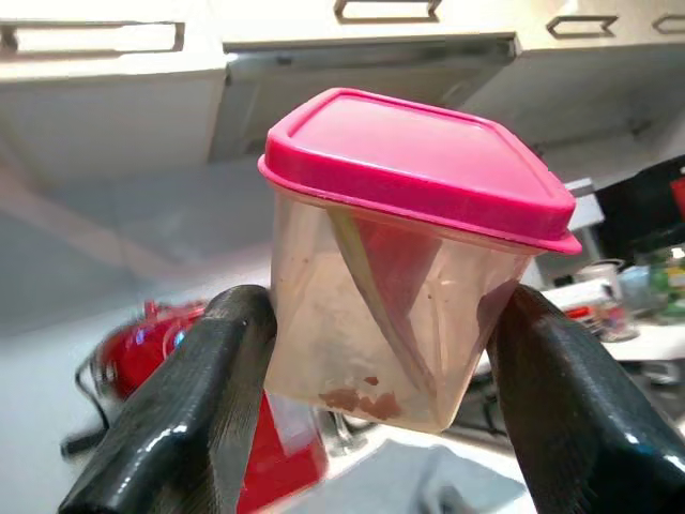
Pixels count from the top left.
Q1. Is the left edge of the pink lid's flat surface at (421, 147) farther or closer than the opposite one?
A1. closer

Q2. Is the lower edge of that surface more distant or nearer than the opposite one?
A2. nearer

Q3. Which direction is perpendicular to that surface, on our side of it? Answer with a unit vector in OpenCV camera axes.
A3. [0.18, -0.86, -0.48]

